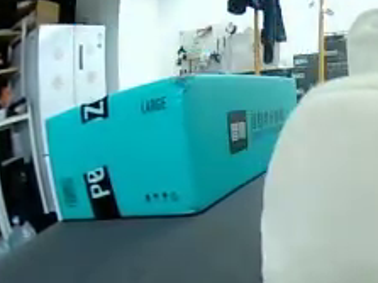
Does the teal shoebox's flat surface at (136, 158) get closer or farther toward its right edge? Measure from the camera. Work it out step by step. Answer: Normal (right, down, forward): (-0.53, 0.17, -0.83)
Result: closer
